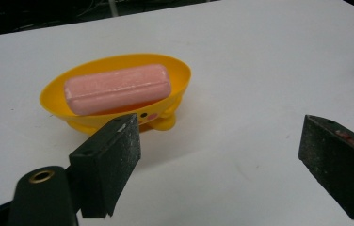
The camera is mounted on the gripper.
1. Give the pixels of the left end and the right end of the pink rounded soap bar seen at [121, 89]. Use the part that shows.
[66, 101] and [169, 78]
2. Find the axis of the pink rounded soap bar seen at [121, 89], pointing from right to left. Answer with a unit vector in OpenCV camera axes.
[-0.95, 0.26, -0.16]
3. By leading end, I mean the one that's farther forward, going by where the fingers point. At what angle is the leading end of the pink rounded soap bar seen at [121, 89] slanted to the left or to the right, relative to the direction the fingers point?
70 degrees right
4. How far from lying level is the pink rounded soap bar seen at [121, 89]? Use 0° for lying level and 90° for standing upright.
1 degree
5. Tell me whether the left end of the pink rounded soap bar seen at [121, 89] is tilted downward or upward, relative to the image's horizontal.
Down
